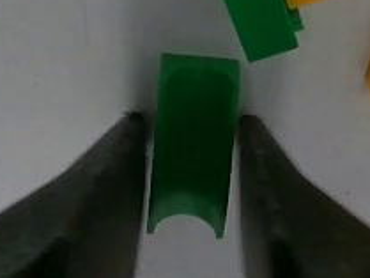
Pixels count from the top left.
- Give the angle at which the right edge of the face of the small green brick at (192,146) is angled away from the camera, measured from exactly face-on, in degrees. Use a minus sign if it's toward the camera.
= -2
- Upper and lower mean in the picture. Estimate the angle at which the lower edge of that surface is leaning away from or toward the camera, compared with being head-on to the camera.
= 25 degrees away.
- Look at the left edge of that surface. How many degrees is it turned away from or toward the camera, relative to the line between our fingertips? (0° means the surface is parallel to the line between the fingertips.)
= 0 degrees.
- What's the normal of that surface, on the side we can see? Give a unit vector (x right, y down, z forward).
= [-0.05, 0.42, -0.91]
